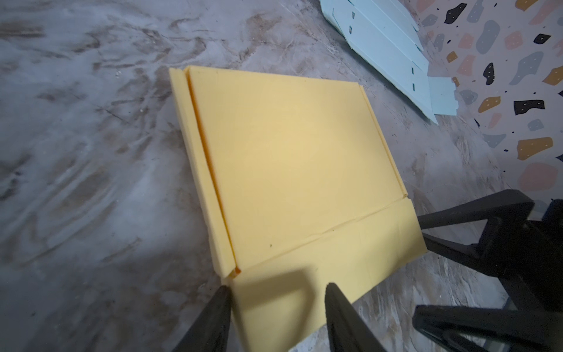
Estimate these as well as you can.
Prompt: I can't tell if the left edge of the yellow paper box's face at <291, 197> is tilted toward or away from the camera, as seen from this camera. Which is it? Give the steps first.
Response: Normal (right, down, forward): x=0.46, y=-0.32, z=-0.83
Result: toward

